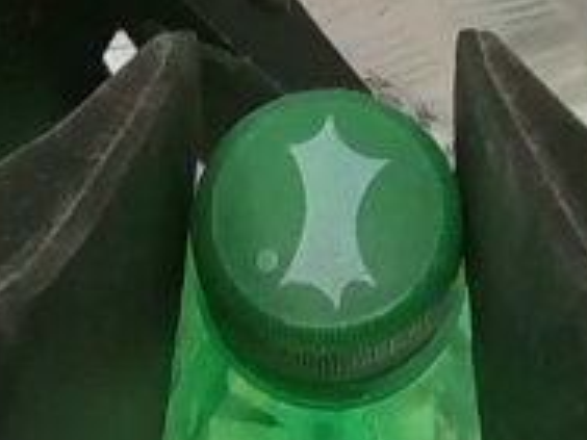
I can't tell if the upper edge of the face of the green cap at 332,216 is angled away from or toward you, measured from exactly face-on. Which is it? away
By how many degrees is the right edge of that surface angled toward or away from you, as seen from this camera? 1 degree toward
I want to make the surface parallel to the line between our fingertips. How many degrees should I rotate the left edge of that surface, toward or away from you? 0 degrees
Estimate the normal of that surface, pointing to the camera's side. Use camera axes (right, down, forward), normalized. [-0.04, -0.24, -0.97]
